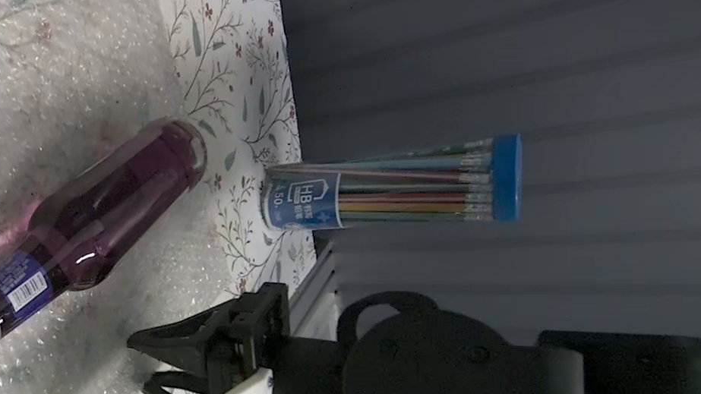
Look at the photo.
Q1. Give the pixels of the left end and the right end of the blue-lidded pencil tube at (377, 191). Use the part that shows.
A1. (263, 204) and (521, 174)

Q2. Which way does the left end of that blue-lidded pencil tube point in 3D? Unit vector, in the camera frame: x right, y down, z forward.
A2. x=-0.97, y=0.08, z=0.23

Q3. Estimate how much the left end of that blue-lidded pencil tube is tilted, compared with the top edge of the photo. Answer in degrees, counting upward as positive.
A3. -7

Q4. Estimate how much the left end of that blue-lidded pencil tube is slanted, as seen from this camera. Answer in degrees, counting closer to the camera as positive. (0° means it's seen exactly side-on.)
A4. -11

